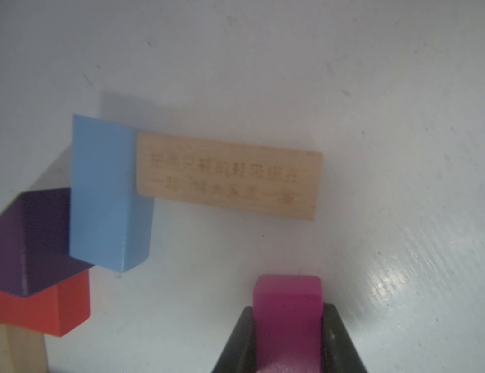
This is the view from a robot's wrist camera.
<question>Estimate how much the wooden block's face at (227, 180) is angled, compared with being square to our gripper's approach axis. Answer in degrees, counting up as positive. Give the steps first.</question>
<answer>Normal (right, down, forward): [-0.27, 0.25, -0.93]
Fingers: [0.10, -0.43, 0.89]
Result: 11</answer>
